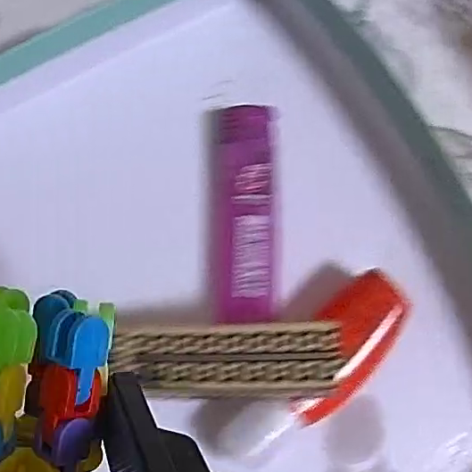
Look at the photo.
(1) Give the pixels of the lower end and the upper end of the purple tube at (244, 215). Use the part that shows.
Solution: (237, 324) and (244, 105)
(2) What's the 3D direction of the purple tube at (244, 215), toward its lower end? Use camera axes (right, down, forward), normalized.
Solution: (-0.05, 0.97, -0.24)
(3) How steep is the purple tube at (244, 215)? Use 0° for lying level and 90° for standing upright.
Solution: 1 deg
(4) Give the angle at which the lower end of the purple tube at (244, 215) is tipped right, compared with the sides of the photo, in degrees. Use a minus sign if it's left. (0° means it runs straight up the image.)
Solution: -2
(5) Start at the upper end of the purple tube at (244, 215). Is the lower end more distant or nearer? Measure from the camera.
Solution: nearer
